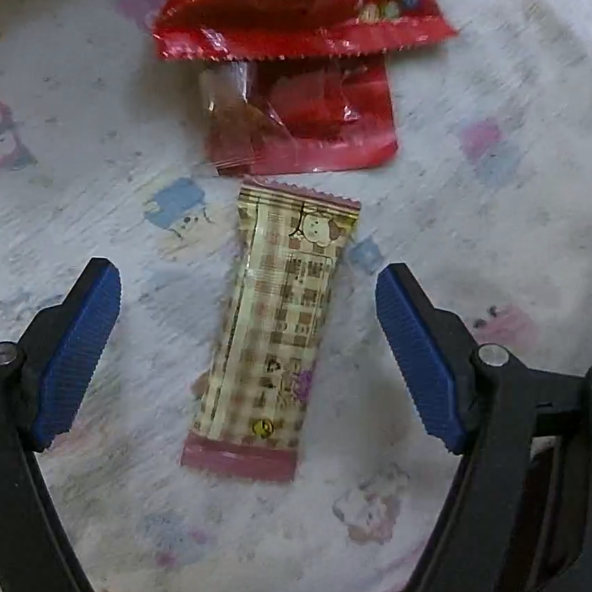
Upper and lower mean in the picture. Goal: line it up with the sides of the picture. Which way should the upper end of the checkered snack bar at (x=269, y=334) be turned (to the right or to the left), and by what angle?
turn it 12 degrees left

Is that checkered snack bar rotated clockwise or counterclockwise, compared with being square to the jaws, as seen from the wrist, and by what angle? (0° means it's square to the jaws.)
12 degrees CW

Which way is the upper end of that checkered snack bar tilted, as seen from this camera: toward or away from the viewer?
toward

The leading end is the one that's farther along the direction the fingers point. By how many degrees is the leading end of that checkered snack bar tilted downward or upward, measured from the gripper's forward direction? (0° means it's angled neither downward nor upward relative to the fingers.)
63 degrees up

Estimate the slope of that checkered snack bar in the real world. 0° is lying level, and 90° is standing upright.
2 degrees

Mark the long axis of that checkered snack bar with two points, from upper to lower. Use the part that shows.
(x=297, y=187) and (x=236, y=478)

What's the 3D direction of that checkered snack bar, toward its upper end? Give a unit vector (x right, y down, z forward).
x=0.19, y=-0.98, z=-0.09

